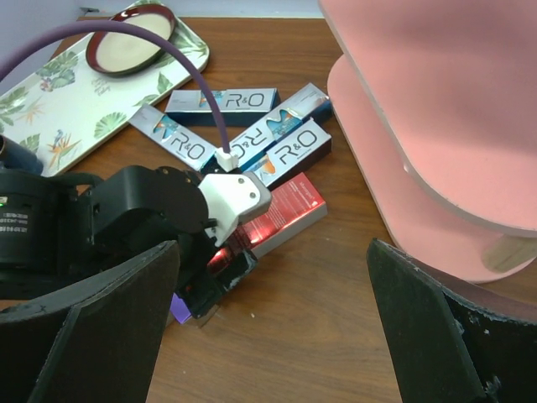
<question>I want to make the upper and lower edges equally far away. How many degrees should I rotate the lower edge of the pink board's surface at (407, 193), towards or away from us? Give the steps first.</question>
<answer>Normal (right, down, forward): [-0.25, -0.40, -0.88]
Result: turn it away from us by 25°</answer>
